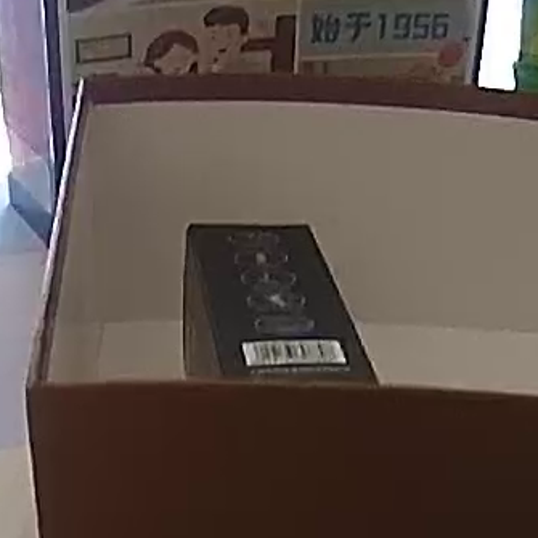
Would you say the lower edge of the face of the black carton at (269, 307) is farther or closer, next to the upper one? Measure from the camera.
Closer
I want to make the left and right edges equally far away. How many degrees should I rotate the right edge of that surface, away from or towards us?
Turn it towards us by 7 degrees
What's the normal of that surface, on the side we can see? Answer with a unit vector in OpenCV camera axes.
x=0.05, y=-0.90, z=-0.44
